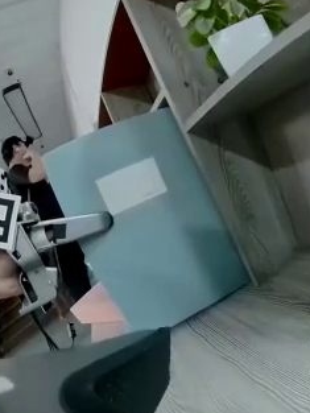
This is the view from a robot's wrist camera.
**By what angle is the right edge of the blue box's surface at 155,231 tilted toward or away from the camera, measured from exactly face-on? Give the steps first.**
Normal (right, down, forward): [-0.03, -0.02, -1.00]
Result: 2 degrees toward the camera.

